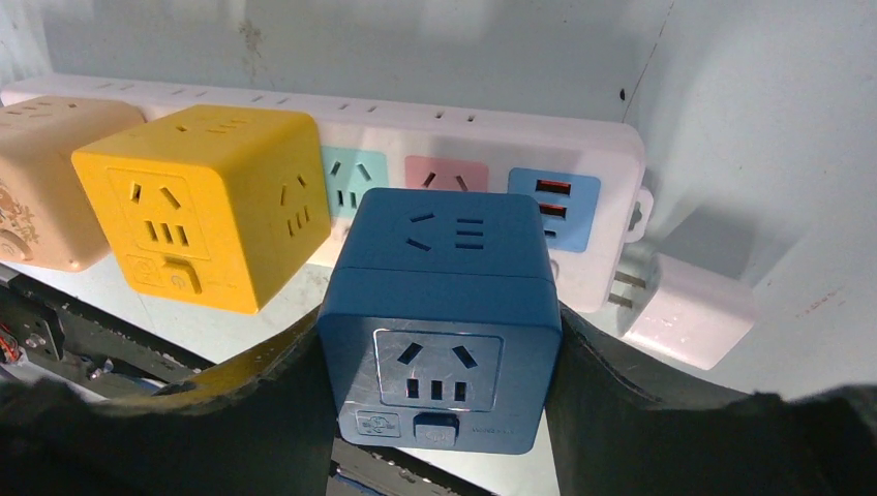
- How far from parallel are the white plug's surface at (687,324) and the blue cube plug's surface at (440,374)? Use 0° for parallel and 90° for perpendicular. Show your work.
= Normal (right, down, forward): [-0.28, 0.55, -0.79]
Other normal: [-0.06, 0.58, -0.82]
Result: 13°
